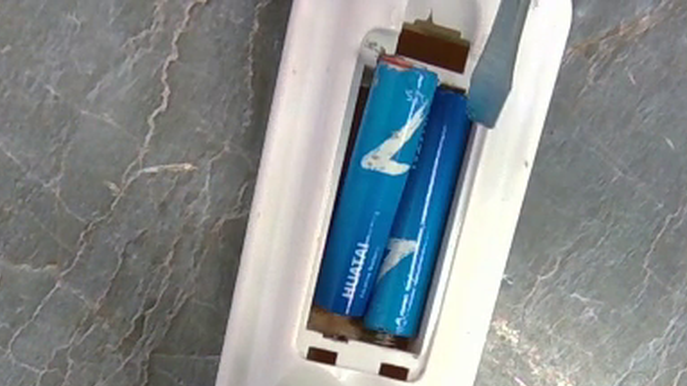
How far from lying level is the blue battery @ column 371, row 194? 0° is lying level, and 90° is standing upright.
4 degrees
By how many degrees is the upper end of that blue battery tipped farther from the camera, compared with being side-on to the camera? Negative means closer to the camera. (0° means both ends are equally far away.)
5
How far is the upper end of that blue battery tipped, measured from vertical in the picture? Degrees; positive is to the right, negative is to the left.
17
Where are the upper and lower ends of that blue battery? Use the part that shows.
column 410, row 62 and column 335, row 313
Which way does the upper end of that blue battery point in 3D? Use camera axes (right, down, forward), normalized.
[0.29, -0.95, 0.08]
